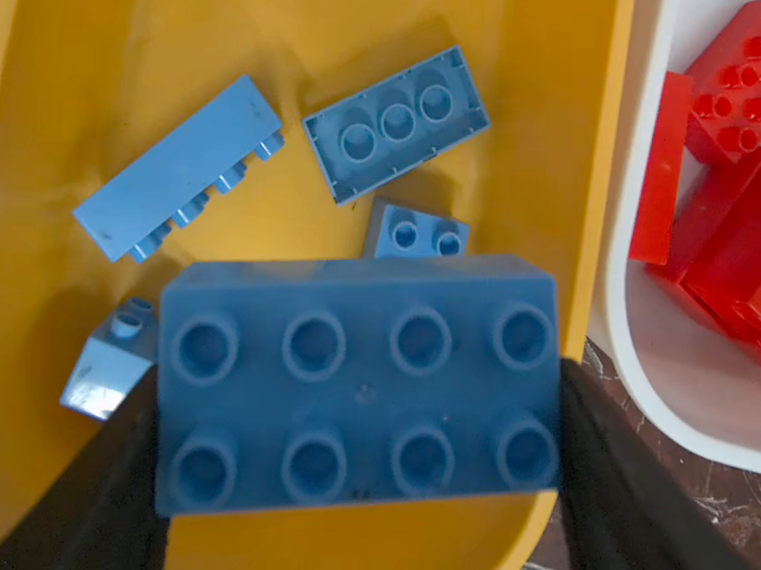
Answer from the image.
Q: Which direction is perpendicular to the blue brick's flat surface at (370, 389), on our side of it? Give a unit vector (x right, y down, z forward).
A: [0.12, 0.16, -0.98]
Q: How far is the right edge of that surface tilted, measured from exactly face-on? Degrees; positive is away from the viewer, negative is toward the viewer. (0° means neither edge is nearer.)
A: 6
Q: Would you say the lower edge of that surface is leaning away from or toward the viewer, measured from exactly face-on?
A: away
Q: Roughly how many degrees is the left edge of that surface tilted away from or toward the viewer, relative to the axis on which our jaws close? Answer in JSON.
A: {"direction": "toward", "degrees": 5}
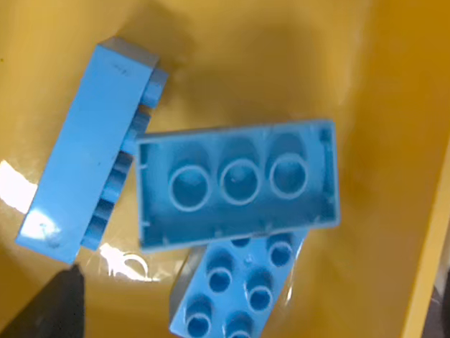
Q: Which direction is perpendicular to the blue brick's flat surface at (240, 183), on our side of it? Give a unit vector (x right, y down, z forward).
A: [0.11, 0.27, -0.96]
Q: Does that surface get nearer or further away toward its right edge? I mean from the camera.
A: further away
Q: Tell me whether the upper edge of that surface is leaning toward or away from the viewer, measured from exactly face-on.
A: toward
